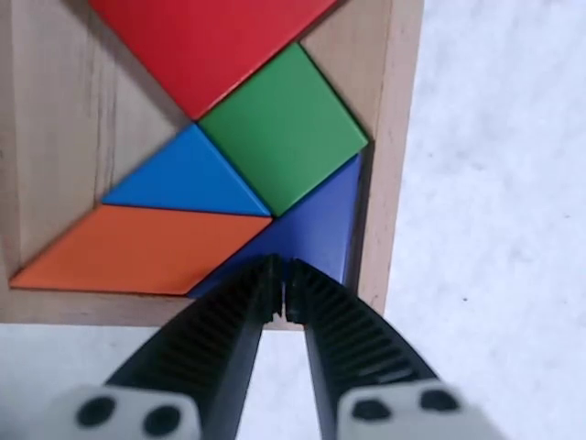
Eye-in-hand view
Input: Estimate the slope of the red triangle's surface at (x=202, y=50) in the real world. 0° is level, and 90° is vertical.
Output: 3°
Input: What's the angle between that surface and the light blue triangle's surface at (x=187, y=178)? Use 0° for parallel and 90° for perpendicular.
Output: 1°
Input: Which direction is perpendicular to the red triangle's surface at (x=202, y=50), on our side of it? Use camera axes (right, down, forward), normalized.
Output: [0.09, 0.18, -0.98]
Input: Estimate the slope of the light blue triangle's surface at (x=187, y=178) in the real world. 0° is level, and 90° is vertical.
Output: 4°
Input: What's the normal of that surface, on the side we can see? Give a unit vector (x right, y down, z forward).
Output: [0.07, 0.19, -0.98]
